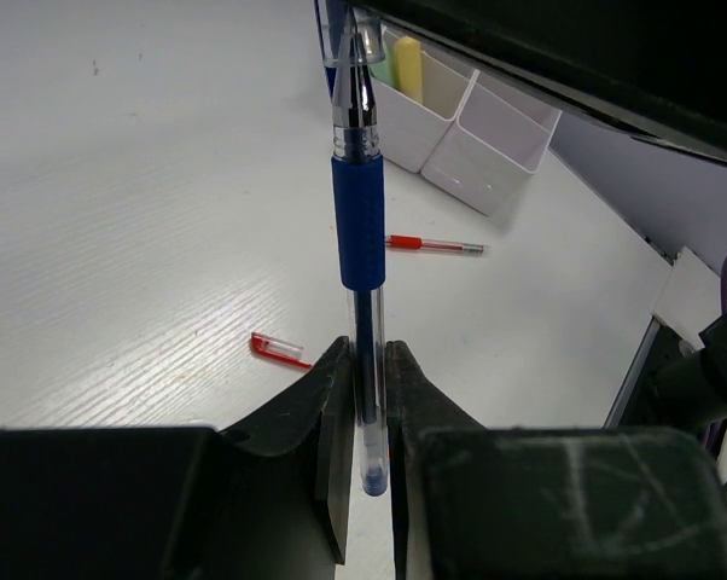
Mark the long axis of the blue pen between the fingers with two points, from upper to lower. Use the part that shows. (349, 10) and (376, 495)
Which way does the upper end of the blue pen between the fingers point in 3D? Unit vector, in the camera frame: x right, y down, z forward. (-0.05, -0.83, -0.56)
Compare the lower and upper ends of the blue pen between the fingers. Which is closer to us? Upper
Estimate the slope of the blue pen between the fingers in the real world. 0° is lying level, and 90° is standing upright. 57°
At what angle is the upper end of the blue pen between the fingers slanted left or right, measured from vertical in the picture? Left by 3°
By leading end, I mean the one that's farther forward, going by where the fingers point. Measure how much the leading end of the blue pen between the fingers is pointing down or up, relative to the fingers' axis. Up by 74°
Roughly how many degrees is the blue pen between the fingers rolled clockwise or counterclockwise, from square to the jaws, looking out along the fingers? 0°
